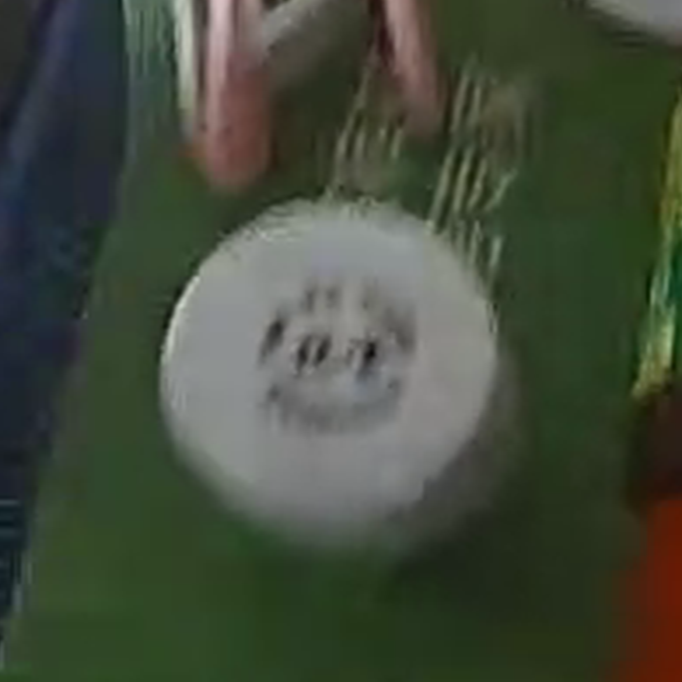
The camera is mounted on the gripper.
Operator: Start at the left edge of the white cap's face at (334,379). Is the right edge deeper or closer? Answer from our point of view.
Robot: closer
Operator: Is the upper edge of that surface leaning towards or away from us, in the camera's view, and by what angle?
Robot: 18° away from us
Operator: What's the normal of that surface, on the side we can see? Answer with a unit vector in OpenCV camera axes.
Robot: (-0.20, -0.33, -0.92)
